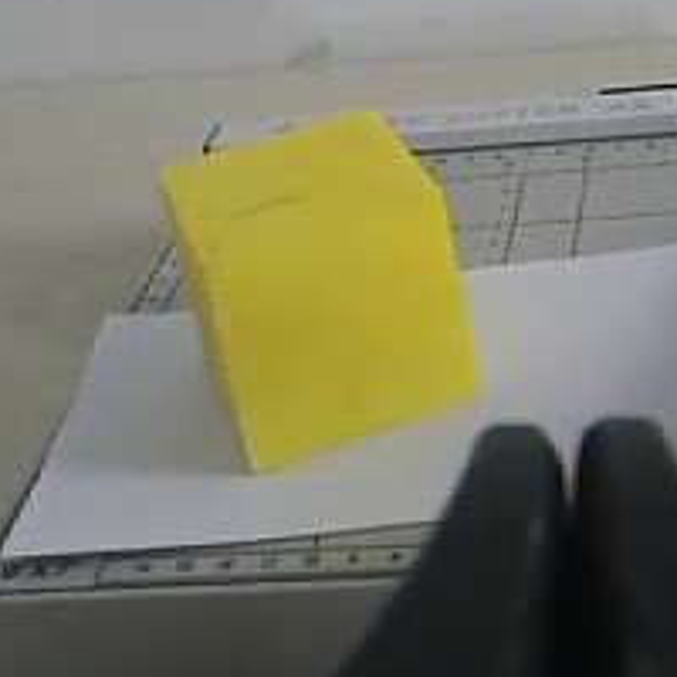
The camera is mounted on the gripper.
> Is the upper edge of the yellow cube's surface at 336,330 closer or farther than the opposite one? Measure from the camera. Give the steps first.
Normal (right, down, forward): x=0.27, y=0.48, z=-0.83
Result: Closer.
